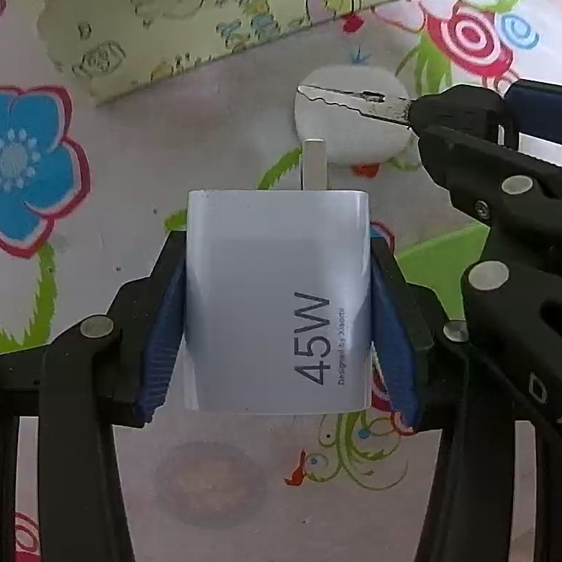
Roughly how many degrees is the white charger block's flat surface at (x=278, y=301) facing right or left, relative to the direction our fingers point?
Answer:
left by 2°
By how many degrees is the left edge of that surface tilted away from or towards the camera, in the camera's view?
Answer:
0°
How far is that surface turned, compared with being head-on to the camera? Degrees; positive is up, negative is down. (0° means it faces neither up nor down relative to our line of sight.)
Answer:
-4
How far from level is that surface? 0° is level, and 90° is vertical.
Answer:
7°
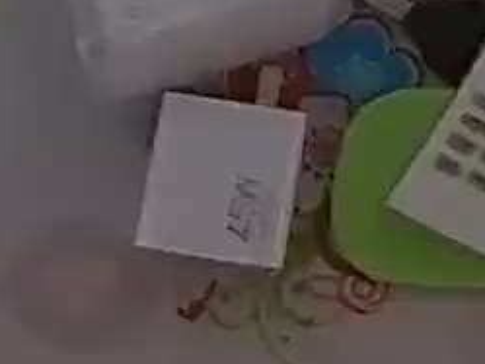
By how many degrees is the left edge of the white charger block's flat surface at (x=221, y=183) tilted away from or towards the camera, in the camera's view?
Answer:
towards the camera by 4°
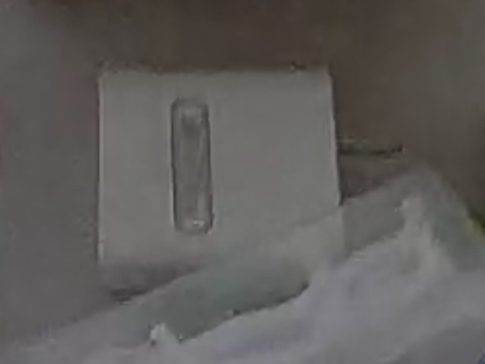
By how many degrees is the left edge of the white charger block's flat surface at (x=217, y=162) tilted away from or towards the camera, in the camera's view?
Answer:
towards the camera by 5°
